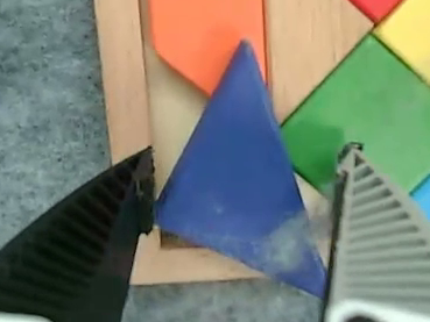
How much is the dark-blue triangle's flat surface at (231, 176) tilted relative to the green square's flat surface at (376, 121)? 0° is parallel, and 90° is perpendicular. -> 7 deg
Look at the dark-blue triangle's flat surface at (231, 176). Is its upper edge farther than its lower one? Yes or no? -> no
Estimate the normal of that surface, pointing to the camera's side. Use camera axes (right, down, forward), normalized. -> [-0.02, 0.30, -0.95]
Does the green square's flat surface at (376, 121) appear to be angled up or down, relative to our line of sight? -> down
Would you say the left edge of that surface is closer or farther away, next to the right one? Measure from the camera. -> closer
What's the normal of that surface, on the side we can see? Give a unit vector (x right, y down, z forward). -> [0.09, 0.35, -0.93]
